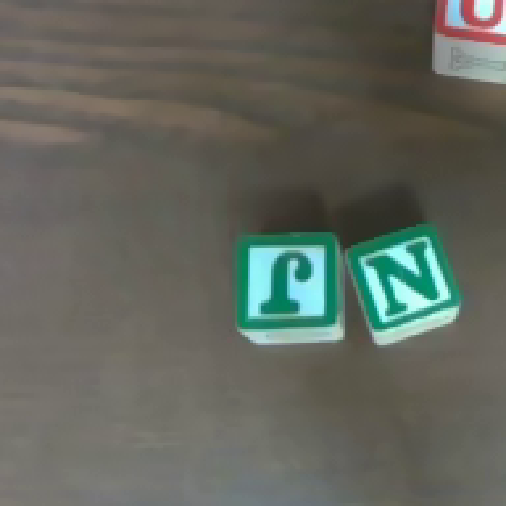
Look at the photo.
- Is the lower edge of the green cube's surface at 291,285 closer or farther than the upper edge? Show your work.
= Normal (right, down, forward): x=-0.17, y=-0.22, z=-0.96
Result: closer
